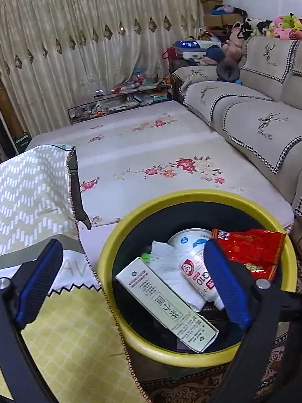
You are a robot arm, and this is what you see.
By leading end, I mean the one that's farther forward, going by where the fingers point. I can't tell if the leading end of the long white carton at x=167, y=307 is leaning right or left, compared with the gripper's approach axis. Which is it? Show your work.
Ends: left x=126, y=266; right x=209, y=346
Axis, right to left (right, down, forward): x=-0.69, y=-0.68, z=0.24
Fingers: x=-0.09, y=-0.32, z=0.94
Result: Left.
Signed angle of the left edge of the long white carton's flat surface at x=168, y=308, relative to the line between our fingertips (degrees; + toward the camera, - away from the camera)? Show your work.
Normal (right, down, forward): x=0.16, y=-0.47, z=-0.87
Line between the fingertips: x=1.00, y=0.00, z=0.09
Result: 4
